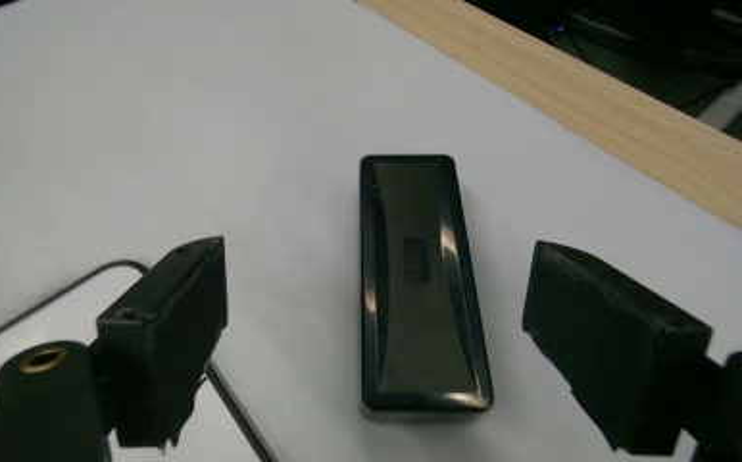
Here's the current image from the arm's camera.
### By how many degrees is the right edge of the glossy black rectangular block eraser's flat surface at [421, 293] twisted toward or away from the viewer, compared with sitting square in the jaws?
3 degrees toward

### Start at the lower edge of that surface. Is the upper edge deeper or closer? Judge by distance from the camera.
Deeper

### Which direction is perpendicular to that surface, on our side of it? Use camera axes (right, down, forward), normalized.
(0.03, -0.51, -0.86)

